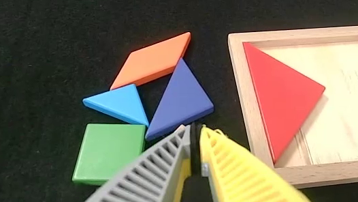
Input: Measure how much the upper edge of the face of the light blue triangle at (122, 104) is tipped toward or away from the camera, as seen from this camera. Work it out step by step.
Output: Normal (right, down, forward): x=-0.06, y=-0.51, z=-0.86
Result: Away by 31°.
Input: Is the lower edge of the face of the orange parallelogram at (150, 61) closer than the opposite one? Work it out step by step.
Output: Normal (right, down, forward): x=-0.08, y=-0.58, z=-0.81
Result: Yes.
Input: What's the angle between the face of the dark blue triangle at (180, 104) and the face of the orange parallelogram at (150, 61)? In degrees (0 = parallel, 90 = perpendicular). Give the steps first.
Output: Normal (right, down, forward): x=-0.04, y=-0.51, z=-0.86
Other normal: x=-0.08, y=-0.58, z=-0.81
Result: 6°.
